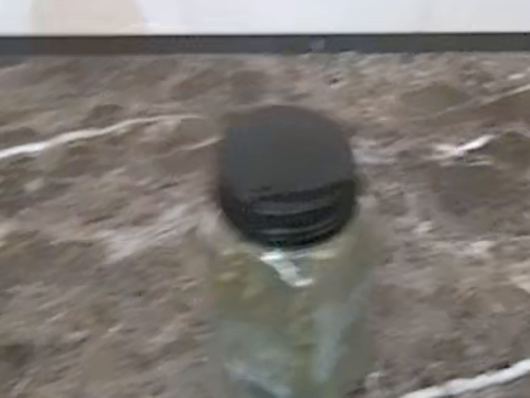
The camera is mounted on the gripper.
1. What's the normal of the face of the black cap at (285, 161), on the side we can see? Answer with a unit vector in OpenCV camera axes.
(-0.11, -0.61, -0.78)
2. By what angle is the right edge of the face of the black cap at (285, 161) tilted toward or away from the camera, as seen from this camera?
7 degrees toward
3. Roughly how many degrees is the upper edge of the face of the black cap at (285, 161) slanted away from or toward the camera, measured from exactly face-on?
40 degrees away
